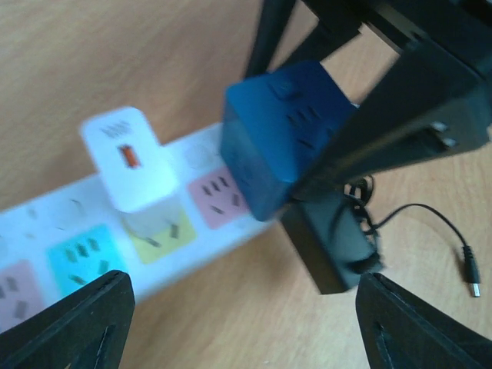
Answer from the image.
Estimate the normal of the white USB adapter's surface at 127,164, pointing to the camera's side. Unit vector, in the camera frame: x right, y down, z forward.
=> x=0.20, y=-0.39, z=-0.90
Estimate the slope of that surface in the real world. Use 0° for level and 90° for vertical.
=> 3 deg
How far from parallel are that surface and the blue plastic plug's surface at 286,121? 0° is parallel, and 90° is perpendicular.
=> 6 deg
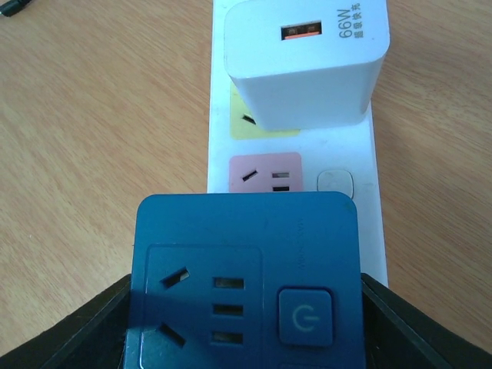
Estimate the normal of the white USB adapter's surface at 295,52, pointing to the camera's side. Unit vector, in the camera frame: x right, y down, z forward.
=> x=-0.22, y=-0.16, z=-0.96
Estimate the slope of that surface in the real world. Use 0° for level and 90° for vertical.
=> 3 deg
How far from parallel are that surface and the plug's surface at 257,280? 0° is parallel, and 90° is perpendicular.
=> 6 deg
